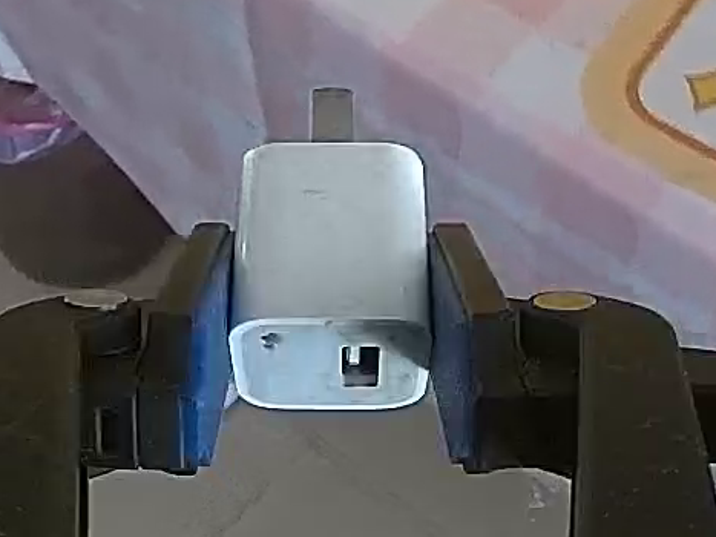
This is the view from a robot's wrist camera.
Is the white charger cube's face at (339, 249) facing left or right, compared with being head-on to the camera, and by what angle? Right by 2°
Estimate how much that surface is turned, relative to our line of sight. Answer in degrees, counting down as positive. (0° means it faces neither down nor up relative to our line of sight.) -32
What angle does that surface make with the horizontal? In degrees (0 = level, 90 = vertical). 3°
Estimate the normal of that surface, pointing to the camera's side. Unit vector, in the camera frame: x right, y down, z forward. [0.04, -0.52, -0.85]
